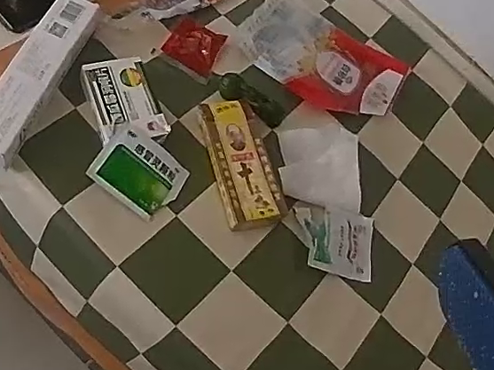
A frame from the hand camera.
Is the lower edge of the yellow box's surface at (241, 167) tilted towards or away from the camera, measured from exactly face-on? towards
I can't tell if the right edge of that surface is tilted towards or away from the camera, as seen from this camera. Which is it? away
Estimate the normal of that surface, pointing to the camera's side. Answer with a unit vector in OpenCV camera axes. [0.31, -0.40, -0.86]
